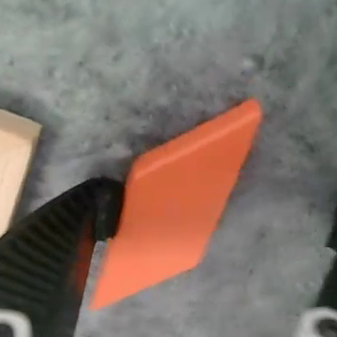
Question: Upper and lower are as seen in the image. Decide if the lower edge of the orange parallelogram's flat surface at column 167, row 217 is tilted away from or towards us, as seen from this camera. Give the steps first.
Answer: Normal (right, down, forward): (0.05, 0.59, -0.81)
Result: away

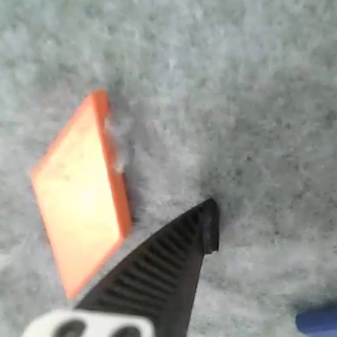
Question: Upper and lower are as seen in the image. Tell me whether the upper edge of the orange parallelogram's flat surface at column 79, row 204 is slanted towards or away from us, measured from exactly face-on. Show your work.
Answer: Normal (right, down, forward): (-0.31, 0.33, -0.89)
Result: towards

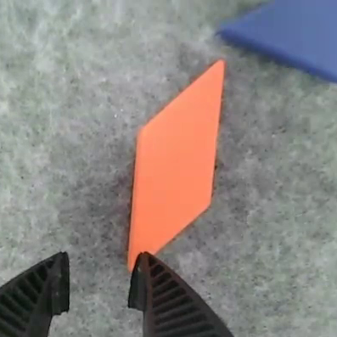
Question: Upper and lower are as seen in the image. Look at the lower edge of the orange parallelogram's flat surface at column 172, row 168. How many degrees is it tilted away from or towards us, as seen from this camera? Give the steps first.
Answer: Normal (right, down, forward): (0.23, 0.05, -0.97)
Result: 3 degrees away

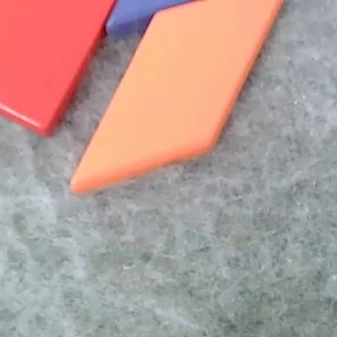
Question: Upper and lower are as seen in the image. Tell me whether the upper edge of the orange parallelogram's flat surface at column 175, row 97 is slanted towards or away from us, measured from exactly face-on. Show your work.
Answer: Normal (right, down, forward): (-0.10, -0.23, -0.97)
Result: away

